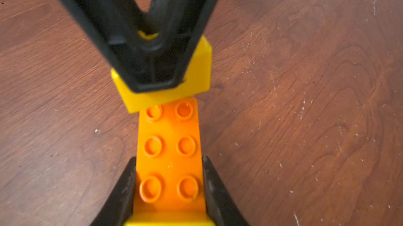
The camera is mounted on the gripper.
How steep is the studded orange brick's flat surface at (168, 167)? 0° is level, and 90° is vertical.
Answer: 8 deg.
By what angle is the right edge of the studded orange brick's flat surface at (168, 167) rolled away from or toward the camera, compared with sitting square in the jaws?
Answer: 1 deg away from the camera.
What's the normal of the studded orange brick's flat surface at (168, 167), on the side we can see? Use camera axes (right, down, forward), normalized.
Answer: (0.16, -0.33, -0.93)
